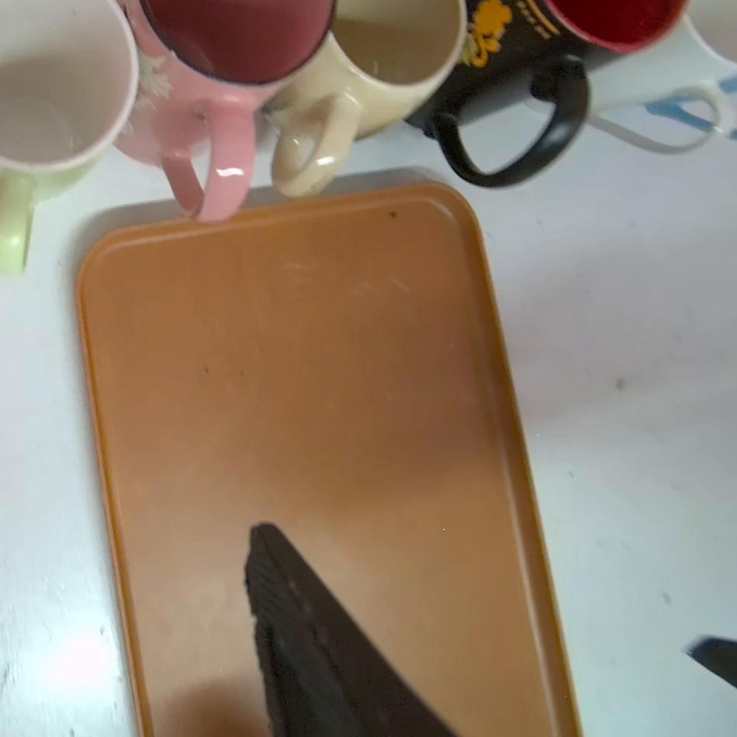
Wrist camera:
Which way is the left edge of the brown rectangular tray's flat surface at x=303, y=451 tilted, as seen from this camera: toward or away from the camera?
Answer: Toward the camera.
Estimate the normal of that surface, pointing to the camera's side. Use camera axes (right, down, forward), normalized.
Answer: (0.60, 0.05, -0.79)
